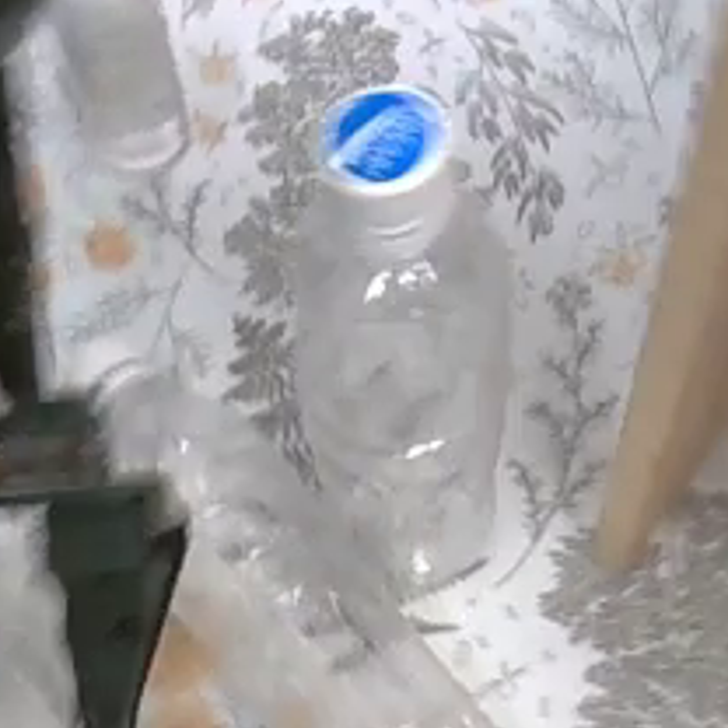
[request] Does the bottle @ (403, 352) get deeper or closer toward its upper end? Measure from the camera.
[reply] closer
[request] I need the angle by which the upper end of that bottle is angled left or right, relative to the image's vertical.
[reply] left by 5 degrees
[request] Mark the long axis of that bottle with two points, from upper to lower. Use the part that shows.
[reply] (379, 87) and (424, 593)
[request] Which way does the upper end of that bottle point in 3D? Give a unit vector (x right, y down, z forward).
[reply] [-0.09, -0.61, -0.79]
